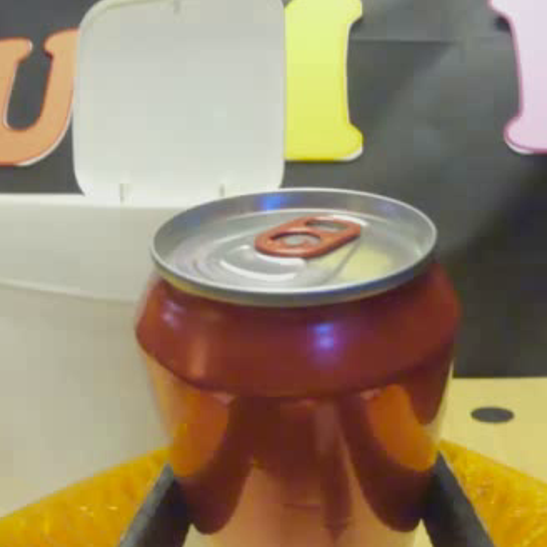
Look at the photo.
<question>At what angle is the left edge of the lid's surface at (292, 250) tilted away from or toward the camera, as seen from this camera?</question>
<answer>7° away</answer>
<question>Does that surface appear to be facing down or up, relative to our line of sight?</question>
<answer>Up</answer>
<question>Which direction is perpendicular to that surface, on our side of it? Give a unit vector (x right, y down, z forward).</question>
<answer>x=-0.07, y=-0.87, z=-0.49</answer>
